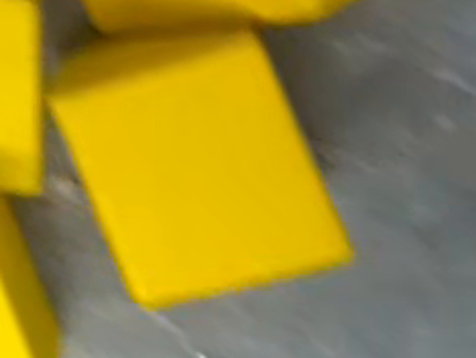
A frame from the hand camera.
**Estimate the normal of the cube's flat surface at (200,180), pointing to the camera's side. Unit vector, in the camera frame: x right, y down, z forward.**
(0.05, 0.25, -0.97)

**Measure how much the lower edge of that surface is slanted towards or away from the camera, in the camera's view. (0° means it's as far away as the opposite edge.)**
15° away from the camera.

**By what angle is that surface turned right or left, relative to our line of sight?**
2° right.

